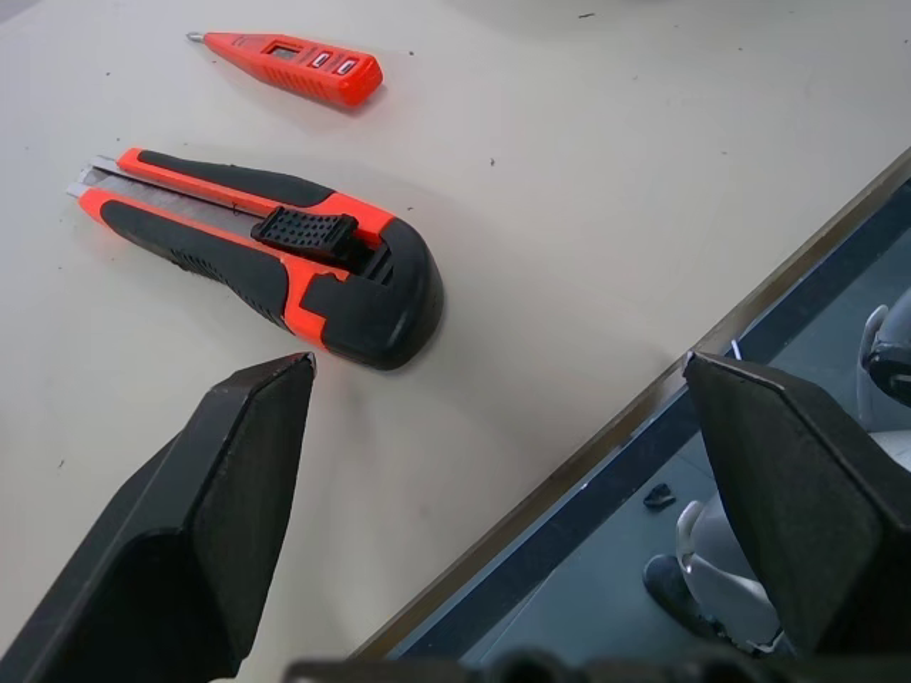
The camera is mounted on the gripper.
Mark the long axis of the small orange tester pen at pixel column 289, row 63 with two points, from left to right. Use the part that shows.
column 187, row 36 and column 380, row 88
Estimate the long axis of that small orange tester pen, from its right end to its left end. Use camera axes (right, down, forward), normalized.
[-0.76, -0.42, 0.50]
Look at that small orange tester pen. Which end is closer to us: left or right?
Right
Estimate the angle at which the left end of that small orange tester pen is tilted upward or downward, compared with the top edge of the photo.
15 degrees up
